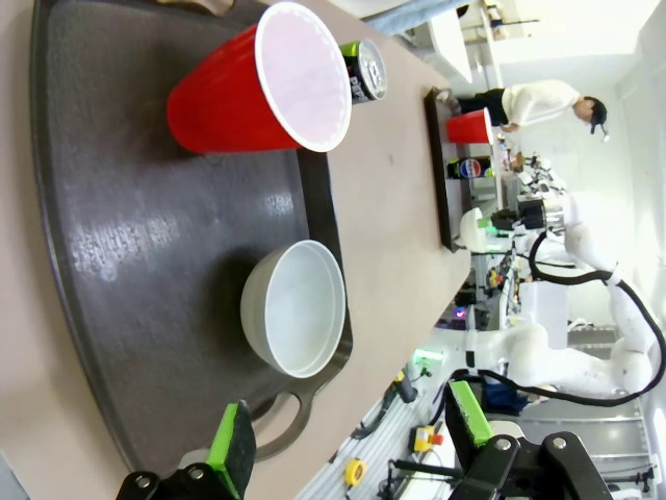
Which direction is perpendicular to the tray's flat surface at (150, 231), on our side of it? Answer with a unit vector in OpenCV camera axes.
x=0.86, y=-0.02, z=-0.52
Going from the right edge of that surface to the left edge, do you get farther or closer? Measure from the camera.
Closer
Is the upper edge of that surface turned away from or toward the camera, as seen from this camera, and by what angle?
4 degrees away
